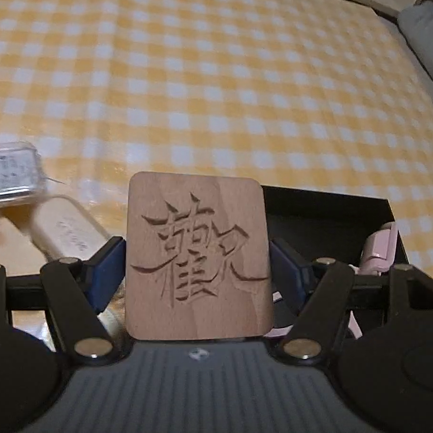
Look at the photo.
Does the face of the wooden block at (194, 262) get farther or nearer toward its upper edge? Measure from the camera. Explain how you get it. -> Normal (right, down, forward): [0.14, -0.29, -0.95]
Result: Farther.
